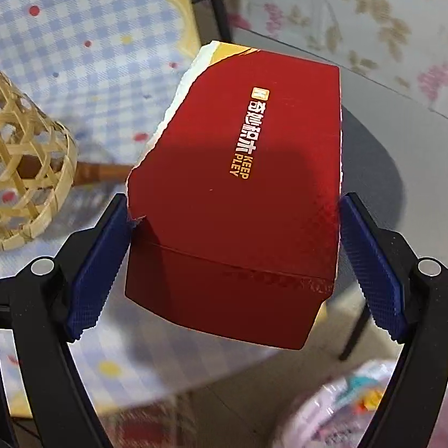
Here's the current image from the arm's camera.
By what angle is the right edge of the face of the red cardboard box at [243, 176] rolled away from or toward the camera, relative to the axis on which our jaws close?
away by 3 degrees
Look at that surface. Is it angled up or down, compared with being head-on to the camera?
up
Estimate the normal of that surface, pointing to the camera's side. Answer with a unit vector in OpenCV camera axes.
[0.03, -0.44, -0.90]
